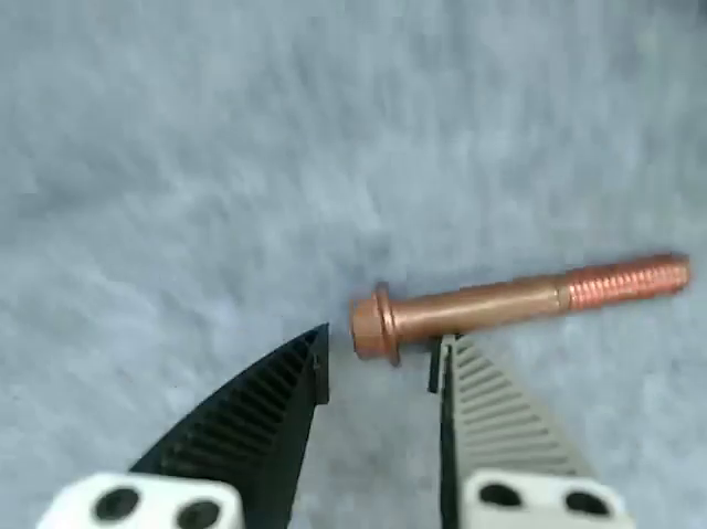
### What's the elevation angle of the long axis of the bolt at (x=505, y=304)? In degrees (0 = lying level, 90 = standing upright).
2°

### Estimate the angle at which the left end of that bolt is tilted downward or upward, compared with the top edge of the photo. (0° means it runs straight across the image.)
down by 10°

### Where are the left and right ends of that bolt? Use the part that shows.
(x=350, y=332) and (x=691, y=269)

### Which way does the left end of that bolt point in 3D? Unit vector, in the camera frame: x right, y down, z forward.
[-0.98, 0.19, 0.06]

